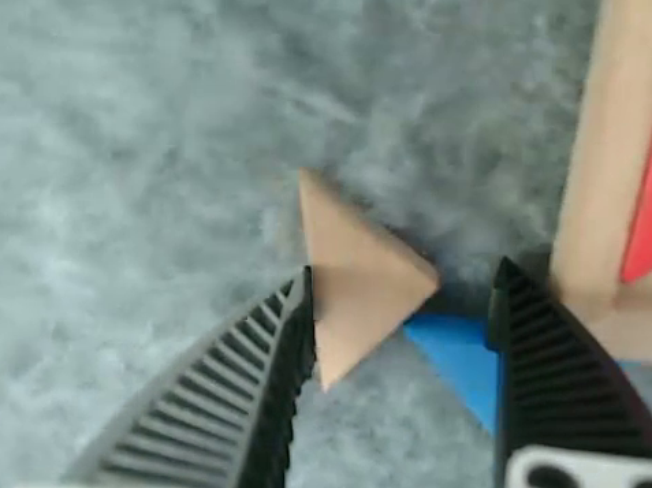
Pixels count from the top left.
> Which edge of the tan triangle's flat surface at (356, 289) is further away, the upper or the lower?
The lower edge.
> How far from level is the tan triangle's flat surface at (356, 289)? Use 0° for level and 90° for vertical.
6 degrees.
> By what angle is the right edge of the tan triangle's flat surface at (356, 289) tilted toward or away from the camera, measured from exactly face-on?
Toward the camera by 8 degrees.
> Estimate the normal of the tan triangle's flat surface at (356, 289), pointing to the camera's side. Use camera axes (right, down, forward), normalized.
x=-0.17, y=0.31, z=-0.94
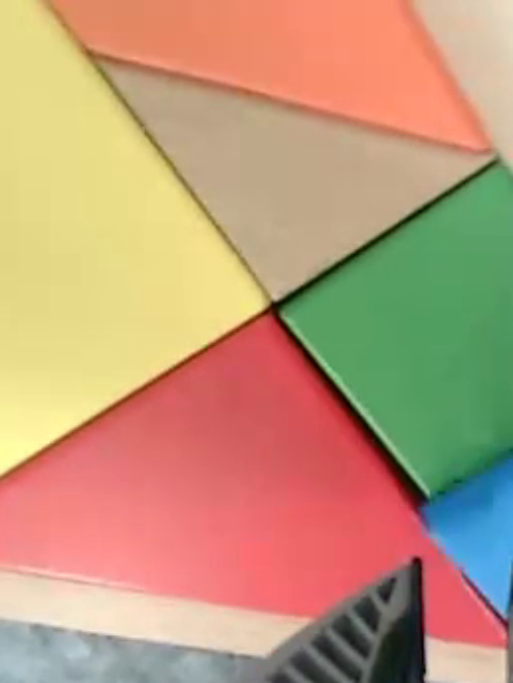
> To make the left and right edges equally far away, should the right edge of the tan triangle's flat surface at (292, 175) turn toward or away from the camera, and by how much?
Turn it away from the camera by 9 degrees.
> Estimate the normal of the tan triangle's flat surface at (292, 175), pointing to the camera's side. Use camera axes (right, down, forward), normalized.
x=-0.19, y=0.30, z=-0.93
